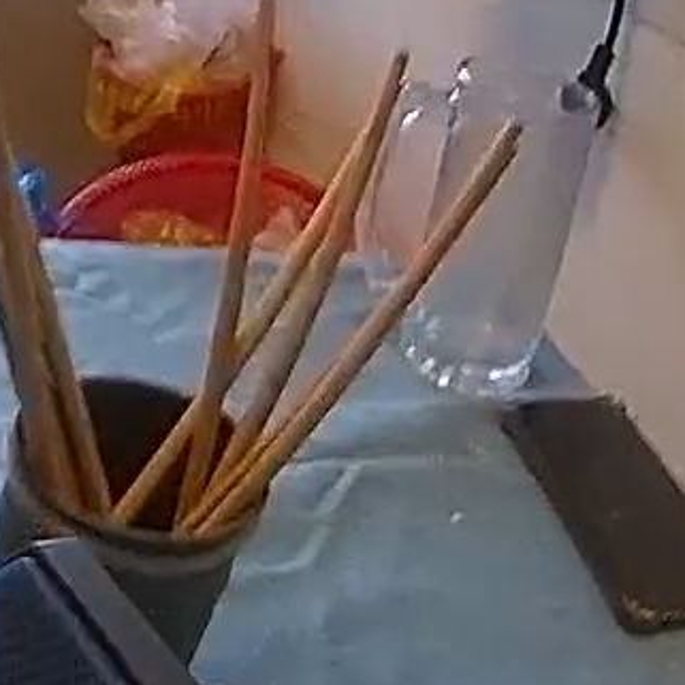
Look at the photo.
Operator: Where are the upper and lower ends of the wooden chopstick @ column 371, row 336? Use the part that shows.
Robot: column 519, row 126 and column 205, row 534
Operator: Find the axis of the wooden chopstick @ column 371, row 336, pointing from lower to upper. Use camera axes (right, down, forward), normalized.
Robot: (0.65, -0.76, -0.04)
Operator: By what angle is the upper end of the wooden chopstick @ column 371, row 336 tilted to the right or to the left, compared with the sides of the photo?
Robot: To the right by 38°.
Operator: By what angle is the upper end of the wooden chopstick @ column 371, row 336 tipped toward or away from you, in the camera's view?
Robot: Toward me by 1°.
